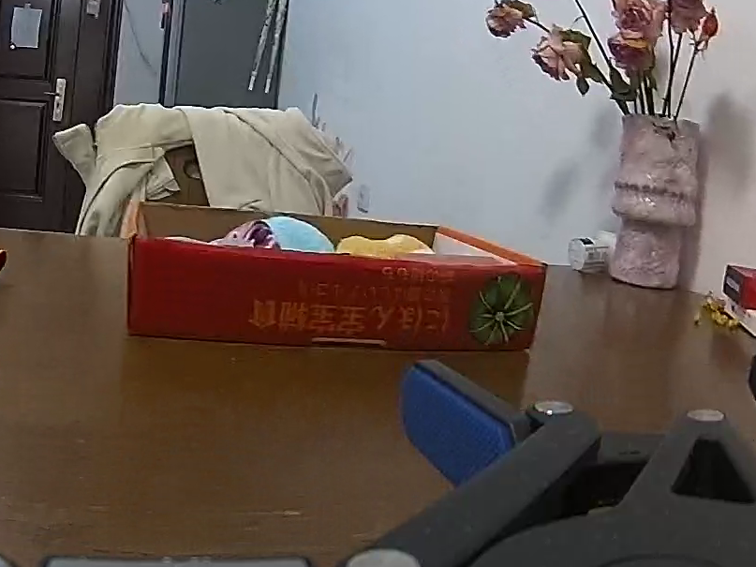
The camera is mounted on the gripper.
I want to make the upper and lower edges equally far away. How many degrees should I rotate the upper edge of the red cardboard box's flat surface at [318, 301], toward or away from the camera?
Turn it 18 degrees away from the camera.
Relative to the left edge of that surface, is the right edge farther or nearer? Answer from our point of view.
Farther.
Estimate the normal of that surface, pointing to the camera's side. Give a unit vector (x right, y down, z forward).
x=0.33, y=0.27, z=-0.90
